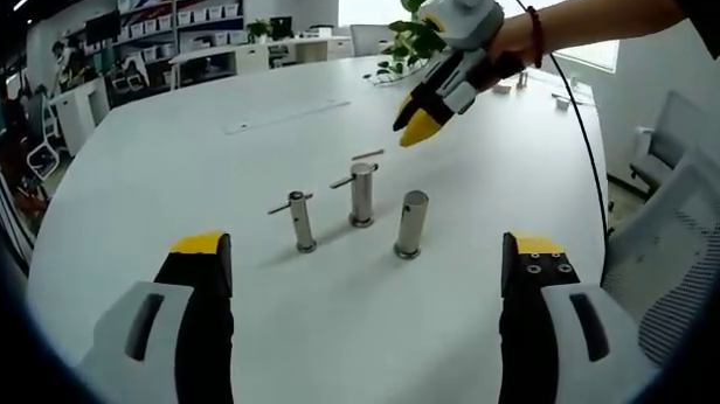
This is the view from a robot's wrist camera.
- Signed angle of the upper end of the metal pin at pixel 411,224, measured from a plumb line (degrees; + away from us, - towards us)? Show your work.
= Ends: upper 418,190; lower 404,258
Axis, lower to upper (right, down, forward): (0.01, -0.76, -0.65)
Up: (0.01, -0.76, -0.65)
Result: 0
